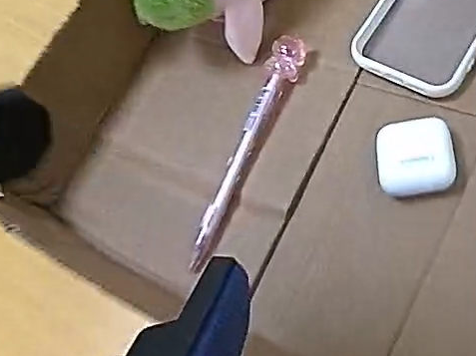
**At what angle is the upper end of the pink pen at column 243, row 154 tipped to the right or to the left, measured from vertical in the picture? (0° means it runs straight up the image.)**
To the right by 25°.

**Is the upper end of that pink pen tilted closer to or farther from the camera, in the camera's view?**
Farther from the camera.

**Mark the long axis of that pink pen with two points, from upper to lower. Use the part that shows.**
column 298, row 38 and column 192, row 271

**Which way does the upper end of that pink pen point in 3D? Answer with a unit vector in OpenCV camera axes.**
[0.41, -0.89, 0.19]

